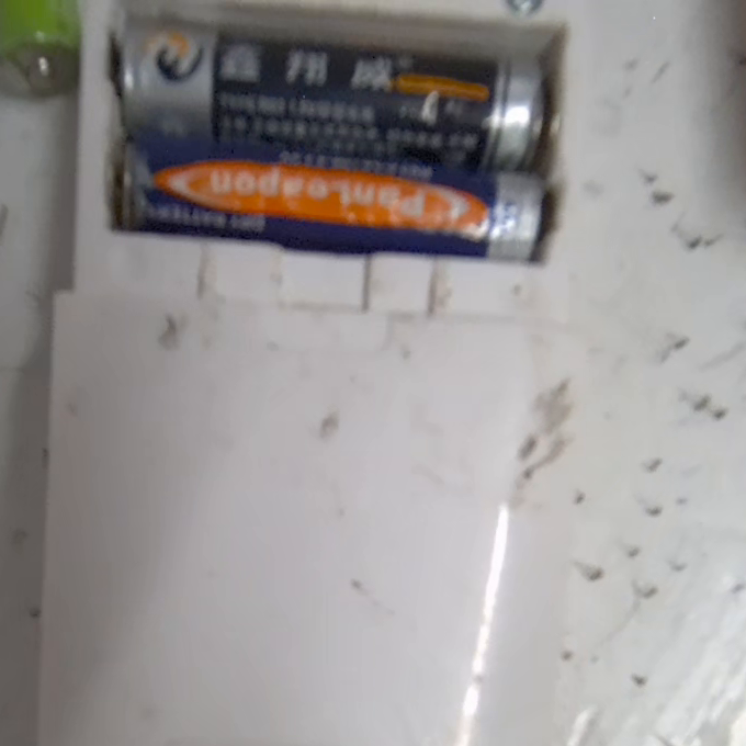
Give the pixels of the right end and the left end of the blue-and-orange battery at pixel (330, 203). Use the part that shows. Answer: (544, 225) and (119, 181)
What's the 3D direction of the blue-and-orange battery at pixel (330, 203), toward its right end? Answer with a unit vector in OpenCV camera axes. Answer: [0.99, 0.12, 0.08]
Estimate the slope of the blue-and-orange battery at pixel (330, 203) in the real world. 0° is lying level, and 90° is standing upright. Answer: 6 deg
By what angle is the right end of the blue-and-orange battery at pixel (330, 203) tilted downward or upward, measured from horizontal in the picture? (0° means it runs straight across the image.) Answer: 6 deg downward
